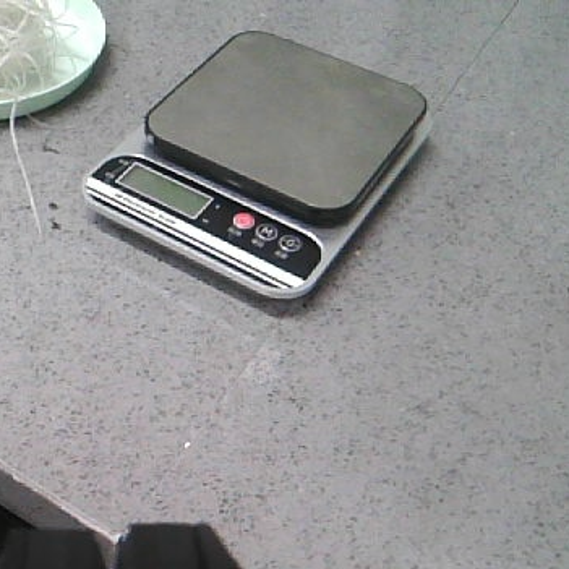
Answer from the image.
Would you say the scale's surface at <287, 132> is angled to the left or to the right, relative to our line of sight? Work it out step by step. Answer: Normal (right, down, forward): x=0.21, y=-0.67, z=-0.71
Result: right
